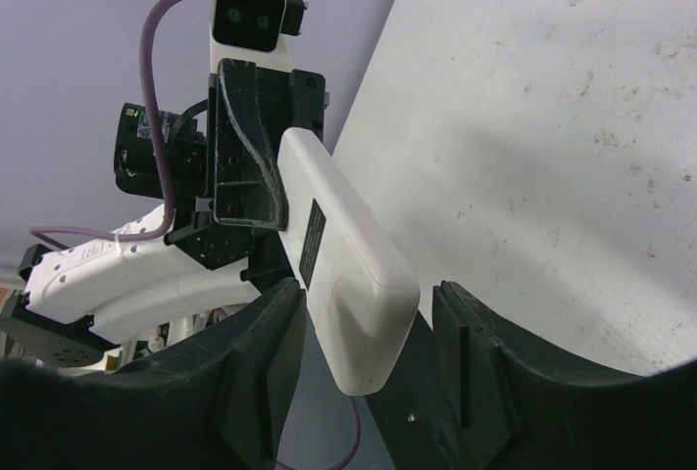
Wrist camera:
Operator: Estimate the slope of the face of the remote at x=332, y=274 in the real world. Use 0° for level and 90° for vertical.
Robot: 11°
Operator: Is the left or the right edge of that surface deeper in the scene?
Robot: Left
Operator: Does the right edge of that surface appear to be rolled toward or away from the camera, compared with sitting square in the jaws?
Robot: Toward
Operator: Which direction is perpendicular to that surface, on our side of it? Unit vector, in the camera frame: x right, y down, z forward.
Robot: (-0.91, -0.02, -0.42)
